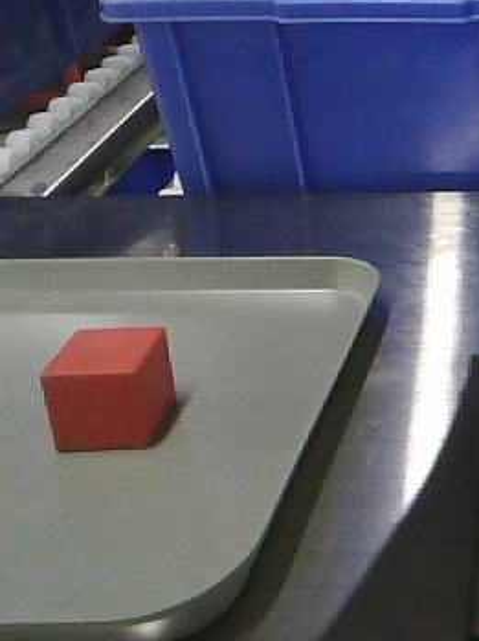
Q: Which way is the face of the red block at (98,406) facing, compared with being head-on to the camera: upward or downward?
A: down
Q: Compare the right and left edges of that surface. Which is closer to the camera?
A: the right edge
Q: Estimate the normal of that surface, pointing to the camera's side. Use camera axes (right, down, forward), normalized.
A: [-0.24, 0.50, -0.83]
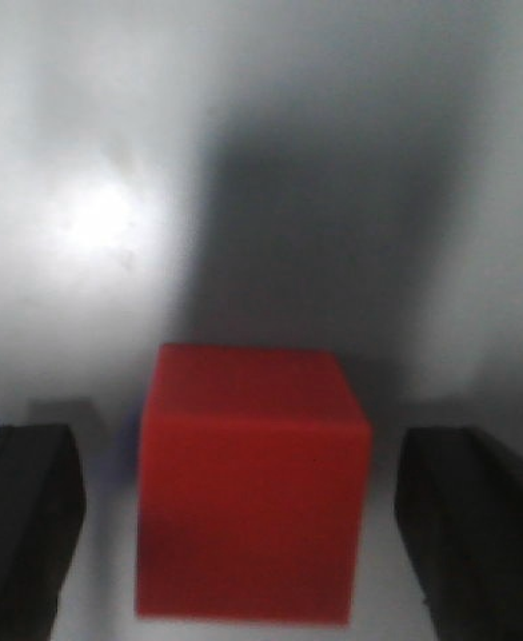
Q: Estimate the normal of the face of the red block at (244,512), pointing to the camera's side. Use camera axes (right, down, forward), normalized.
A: [0.04, 0.22, -0.97]
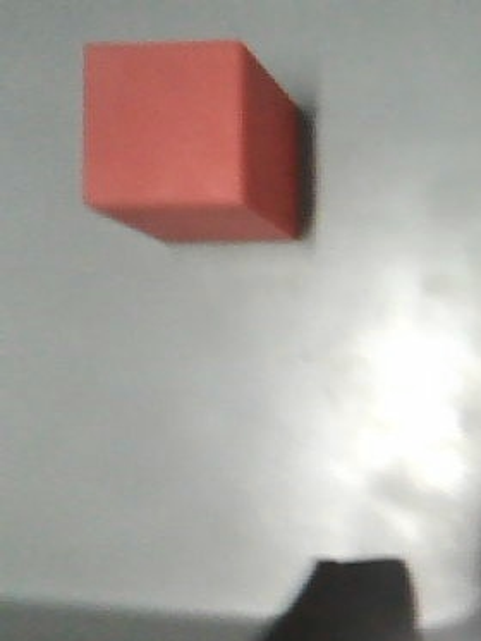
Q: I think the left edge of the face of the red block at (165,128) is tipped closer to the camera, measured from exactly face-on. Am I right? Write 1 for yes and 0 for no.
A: 0
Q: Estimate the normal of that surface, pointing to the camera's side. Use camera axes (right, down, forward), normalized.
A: [-0.38, -0.17, -0.91]
